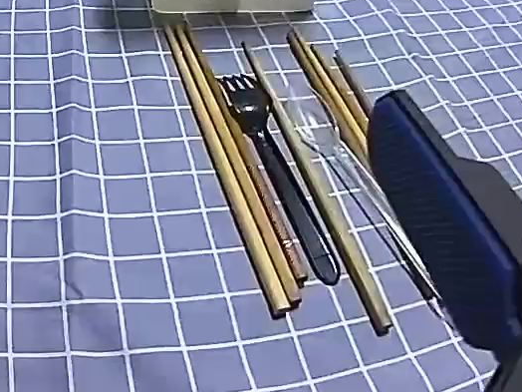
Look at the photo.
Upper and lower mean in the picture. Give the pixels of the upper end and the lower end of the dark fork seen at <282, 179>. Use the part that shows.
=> <231, 73> and <332, 285>
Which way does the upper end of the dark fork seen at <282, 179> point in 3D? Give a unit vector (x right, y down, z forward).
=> (-0.35, -0.79, 0.51)
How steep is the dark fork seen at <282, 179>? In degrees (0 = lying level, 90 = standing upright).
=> 2 degrees.
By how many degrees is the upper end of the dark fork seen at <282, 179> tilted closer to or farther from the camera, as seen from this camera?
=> Farther by 32 degrees.
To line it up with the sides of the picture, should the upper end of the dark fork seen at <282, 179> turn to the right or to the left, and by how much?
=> Turn it right by 26 degrees.
